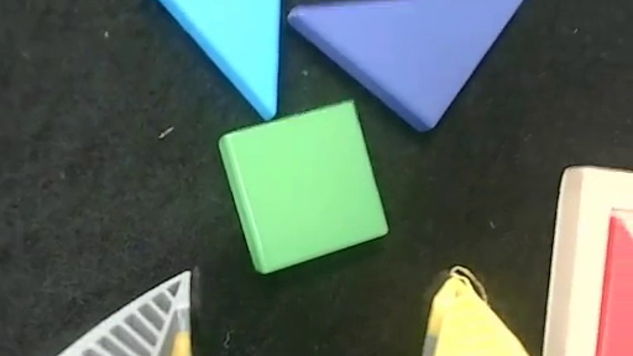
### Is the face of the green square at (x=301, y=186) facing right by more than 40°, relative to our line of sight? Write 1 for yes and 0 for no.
0

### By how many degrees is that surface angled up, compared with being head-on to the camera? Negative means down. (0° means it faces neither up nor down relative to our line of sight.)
1

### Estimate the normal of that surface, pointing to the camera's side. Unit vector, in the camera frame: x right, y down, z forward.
[0.31, -0.04, -0.95]

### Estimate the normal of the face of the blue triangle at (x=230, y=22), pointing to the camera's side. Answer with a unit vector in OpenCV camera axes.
[0.30, -0.01, -0.96]

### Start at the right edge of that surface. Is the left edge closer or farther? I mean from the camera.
closer

